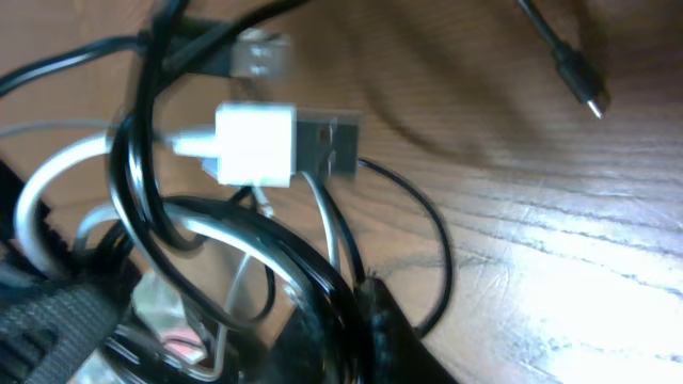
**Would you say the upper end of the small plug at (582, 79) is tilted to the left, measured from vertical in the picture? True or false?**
true

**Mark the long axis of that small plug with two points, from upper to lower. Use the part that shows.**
(557, 46) and (607, 114)

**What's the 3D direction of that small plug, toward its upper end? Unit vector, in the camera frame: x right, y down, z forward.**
(-0.47, -0.87, 0.16)

